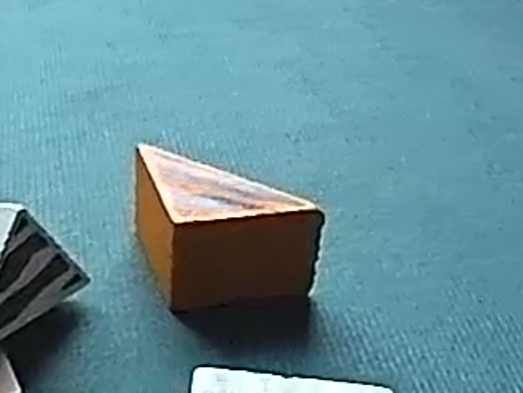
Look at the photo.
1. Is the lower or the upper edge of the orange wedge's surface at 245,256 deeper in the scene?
The lower edge.
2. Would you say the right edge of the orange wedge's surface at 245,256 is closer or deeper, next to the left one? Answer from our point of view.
Deeper.
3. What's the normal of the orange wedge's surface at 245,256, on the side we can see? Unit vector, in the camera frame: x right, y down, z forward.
x=0.29, y=0.52, z=-0.80
